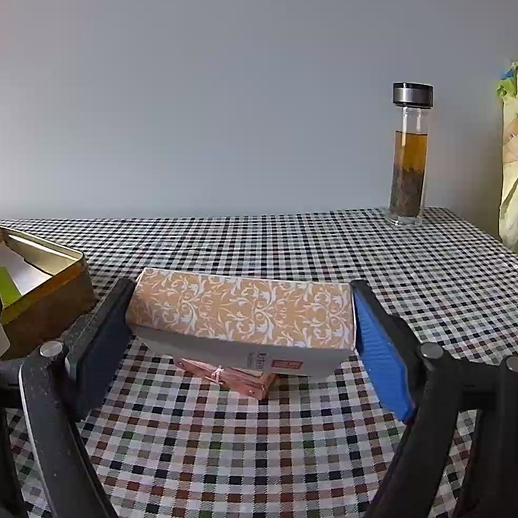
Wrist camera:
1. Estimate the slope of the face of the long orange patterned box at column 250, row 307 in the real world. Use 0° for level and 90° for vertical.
26°
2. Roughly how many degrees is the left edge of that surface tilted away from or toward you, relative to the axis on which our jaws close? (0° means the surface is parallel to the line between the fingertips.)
away from me by 1°
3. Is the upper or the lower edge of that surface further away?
the upper edge
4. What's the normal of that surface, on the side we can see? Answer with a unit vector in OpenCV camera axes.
[0.03, -0.59, -0.81]
